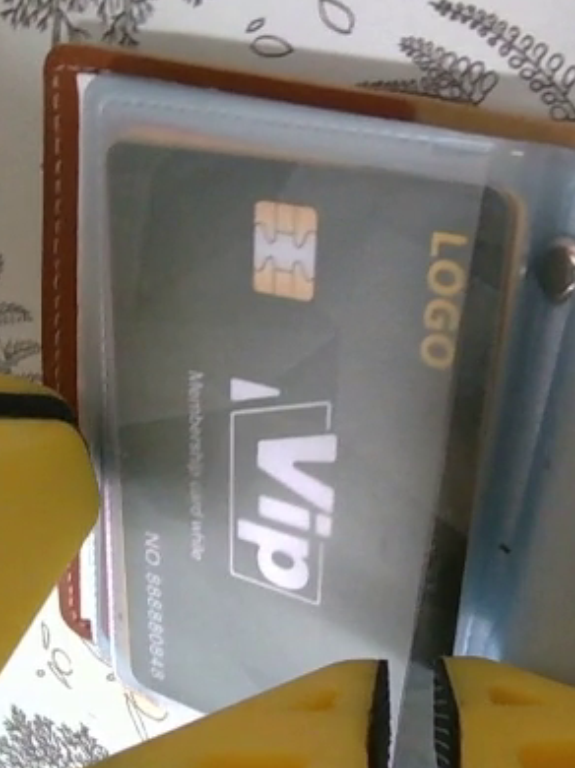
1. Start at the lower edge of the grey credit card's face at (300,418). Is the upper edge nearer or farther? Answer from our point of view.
nearer
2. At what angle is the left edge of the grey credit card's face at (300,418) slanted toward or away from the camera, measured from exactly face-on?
away by 35°
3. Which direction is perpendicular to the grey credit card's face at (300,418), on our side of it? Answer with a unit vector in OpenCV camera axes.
x=-0.56, y=0.25, z=-0.79
